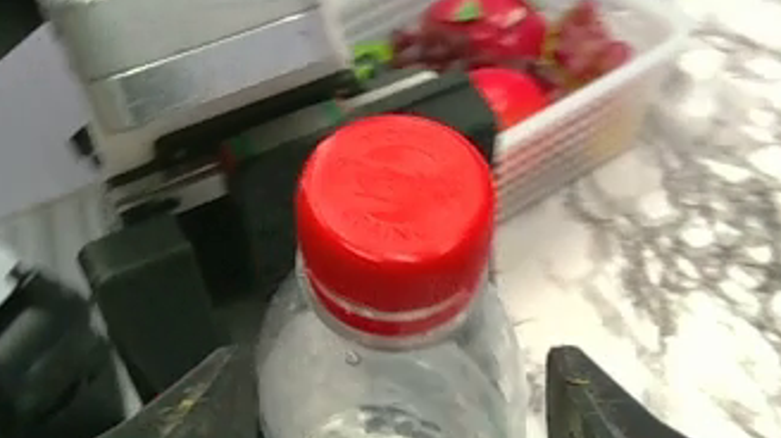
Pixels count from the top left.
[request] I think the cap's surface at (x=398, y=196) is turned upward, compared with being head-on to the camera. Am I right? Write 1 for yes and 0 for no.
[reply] 1
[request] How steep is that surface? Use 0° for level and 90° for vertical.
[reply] 17°.
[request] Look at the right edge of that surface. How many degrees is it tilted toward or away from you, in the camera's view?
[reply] 2° away from me.
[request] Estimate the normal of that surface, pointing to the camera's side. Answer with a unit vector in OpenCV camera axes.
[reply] (0.01, -0.60, -0.80)
